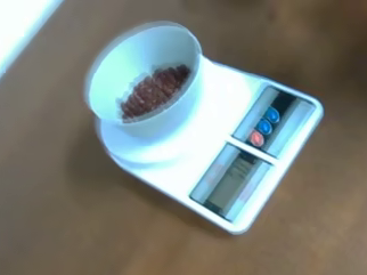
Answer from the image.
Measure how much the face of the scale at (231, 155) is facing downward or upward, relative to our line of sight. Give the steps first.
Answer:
Normal (right, down, forward): x=-0.28, y=-0.52, z=-0.81
Result: 29° up.
